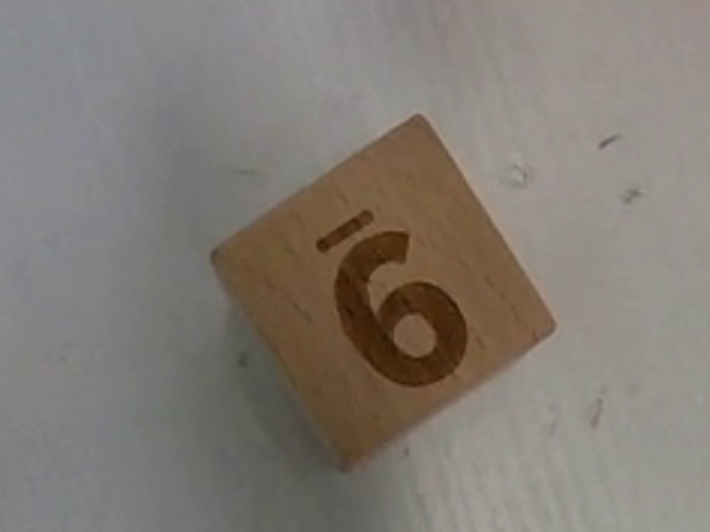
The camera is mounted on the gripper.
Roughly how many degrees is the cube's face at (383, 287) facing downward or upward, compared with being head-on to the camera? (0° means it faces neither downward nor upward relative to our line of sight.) 11 degrees upward
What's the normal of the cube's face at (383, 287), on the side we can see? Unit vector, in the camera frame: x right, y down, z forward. x=0.03, y=-0.21, z=-0.98
